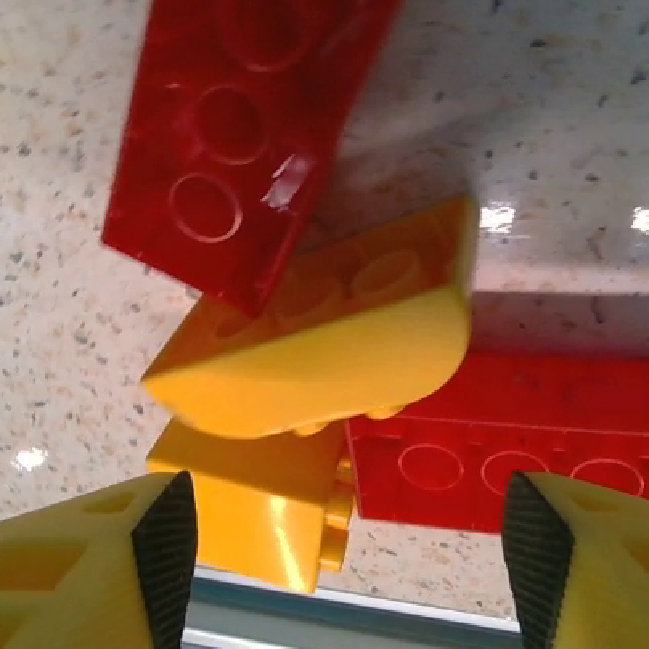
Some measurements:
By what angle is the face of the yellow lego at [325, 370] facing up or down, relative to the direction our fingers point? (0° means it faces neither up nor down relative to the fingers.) Down by 5 deg.
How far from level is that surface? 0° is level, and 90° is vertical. 0 deg.
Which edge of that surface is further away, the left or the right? The left edge.
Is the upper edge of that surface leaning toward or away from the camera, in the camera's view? Toward the camera.
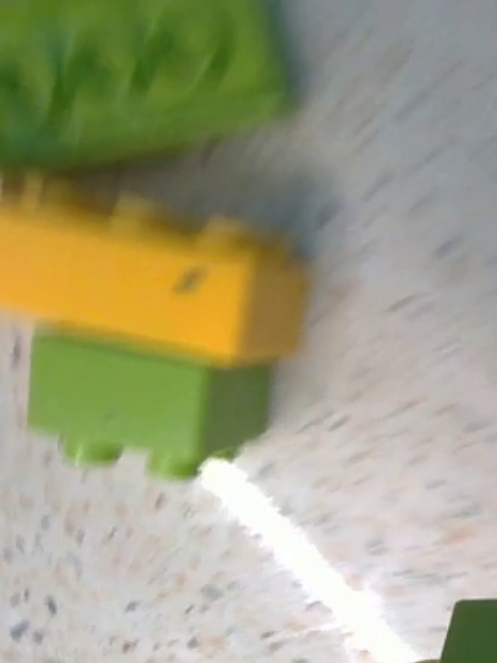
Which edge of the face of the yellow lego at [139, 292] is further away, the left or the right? The left edge.
